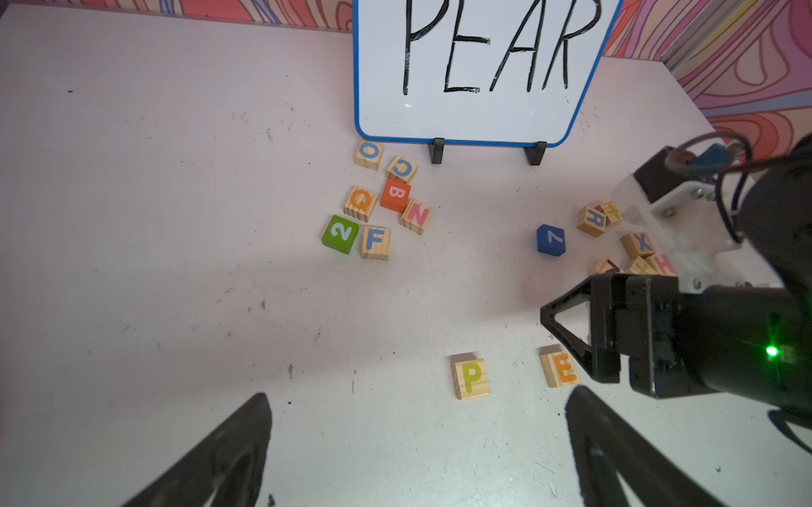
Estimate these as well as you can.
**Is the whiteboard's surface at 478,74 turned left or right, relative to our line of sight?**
right

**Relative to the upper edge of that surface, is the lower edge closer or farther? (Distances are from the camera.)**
farther

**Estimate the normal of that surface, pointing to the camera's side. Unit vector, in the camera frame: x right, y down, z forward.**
(0.18, 0.62, -0.76)

